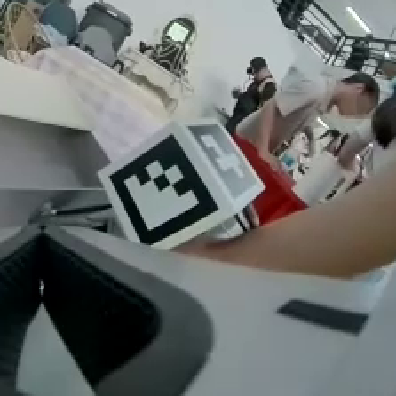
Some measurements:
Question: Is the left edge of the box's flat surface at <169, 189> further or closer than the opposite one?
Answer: further

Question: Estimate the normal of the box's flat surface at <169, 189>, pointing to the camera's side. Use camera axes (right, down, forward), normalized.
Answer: [-0.17, 0.04, -0.98]

